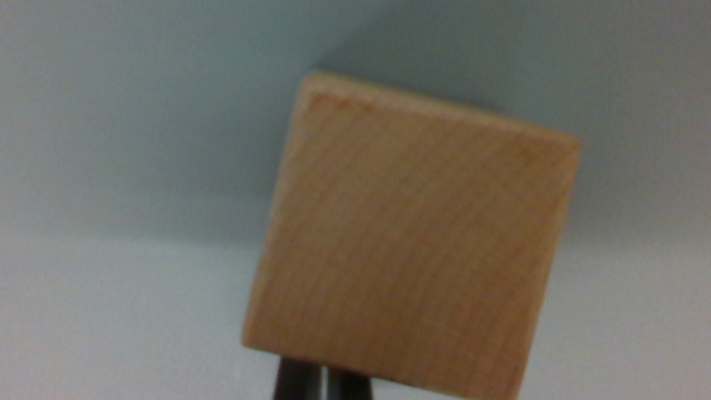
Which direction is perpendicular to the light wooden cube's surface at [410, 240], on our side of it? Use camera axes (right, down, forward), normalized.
[0.05, 0.23, -0.97]
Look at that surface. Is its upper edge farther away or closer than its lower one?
closer
